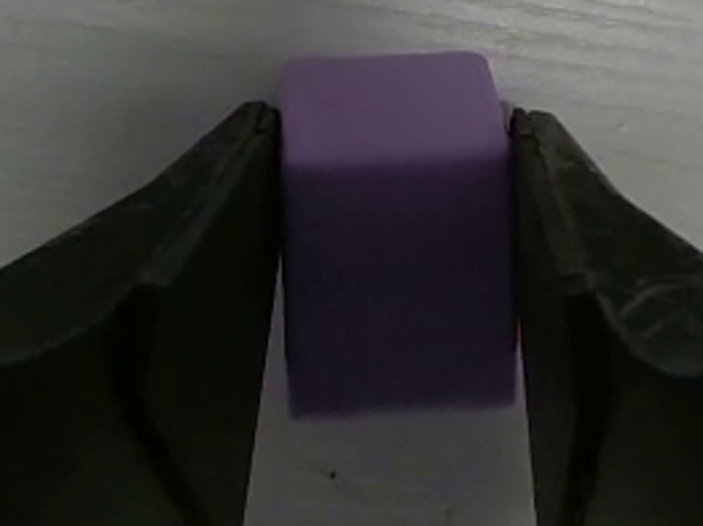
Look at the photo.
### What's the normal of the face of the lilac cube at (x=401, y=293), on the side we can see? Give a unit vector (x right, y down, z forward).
x=0.01, y=0.43, z=-0.90

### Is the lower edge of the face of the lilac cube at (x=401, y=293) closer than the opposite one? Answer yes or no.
No.

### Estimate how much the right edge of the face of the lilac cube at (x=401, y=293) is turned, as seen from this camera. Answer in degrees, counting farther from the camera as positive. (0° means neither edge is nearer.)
3

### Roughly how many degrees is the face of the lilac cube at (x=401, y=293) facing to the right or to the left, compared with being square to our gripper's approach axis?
7° right.

